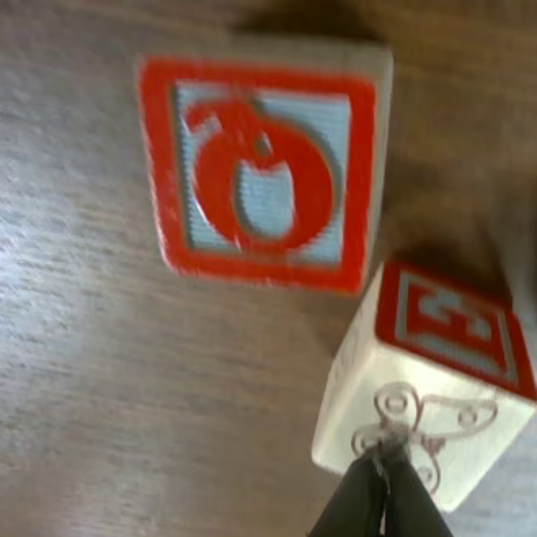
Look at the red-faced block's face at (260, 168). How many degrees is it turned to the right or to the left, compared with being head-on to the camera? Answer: To the left by 16°.
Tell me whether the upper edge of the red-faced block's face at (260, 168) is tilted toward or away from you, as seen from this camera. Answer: Toward me.
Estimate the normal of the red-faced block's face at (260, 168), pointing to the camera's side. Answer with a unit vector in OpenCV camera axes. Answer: (-0.23, 0.49, -0.84)
